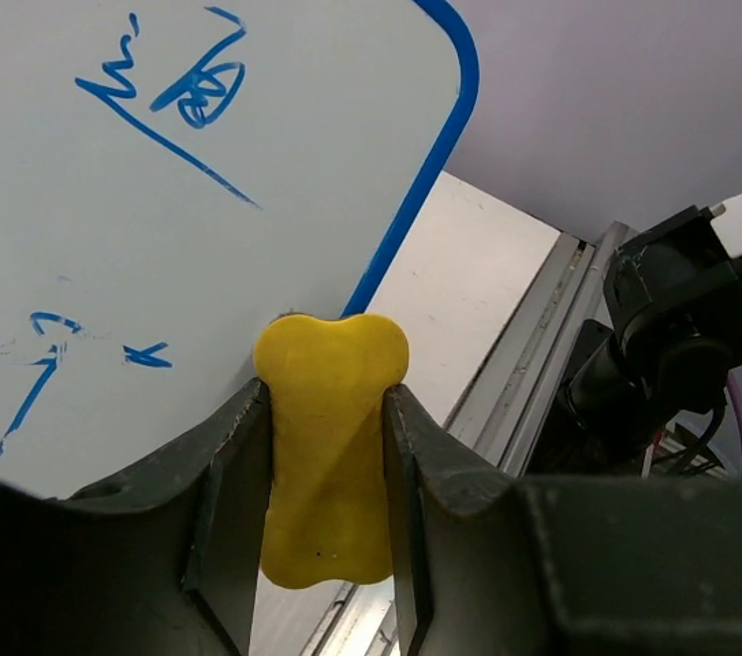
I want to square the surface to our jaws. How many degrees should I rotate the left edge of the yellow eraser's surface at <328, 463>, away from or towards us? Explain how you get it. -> Normal (right, down, forward): x=0.07, y=0.01, z=-1.00
Line between the fingertips: x=1.00, y=0.00, z=0.03
Result: turn it away from us by 2 degrees
